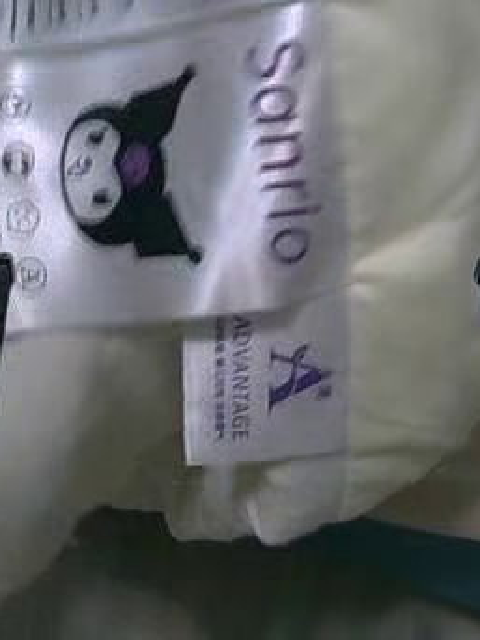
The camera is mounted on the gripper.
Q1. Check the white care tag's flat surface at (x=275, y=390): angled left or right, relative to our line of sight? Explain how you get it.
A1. Normal (right, down, forward): [0.18, 0.39, -0.90]
Result: right

